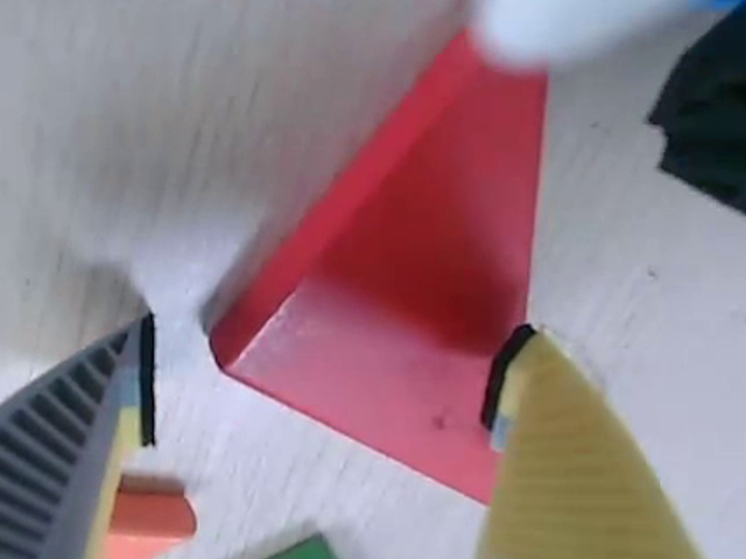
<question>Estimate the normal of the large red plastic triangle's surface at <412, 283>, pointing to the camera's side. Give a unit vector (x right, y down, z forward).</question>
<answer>x=0.41, y=0.49, z=-0.77</answer>
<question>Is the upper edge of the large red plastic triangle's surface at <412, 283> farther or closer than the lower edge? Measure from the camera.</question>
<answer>closer</answer>
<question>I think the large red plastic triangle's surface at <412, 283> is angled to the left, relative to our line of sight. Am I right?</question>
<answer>no</answer>
